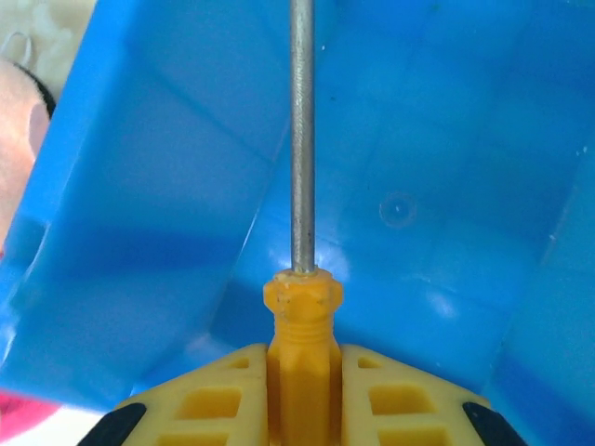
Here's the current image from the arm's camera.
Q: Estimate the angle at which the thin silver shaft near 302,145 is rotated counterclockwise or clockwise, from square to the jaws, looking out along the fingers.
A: 0°
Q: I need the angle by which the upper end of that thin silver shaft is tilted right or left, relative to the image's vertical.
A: 0°
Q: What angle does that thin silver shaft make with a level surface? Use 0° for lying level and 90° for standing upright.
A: 9°
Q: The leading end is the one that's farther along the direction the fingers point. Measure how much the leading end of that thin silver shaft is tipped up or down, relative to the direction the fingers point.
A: 71° up
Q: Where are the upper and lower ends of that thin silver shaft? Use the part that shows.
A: 301,0 and 303,271
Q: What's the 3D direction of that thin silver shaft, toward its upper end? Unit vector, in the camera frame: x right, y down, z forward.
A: (-0.01, -0.99, -0.10)
